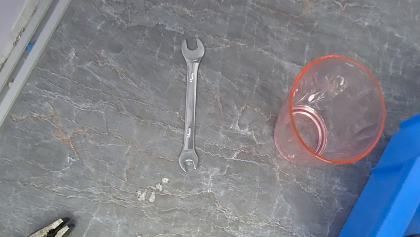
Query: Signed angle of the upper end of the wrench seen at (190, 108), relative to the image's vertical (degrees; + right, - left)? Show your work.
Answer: Ends: upper (193, 37); lower (187, 171)
Result: 3
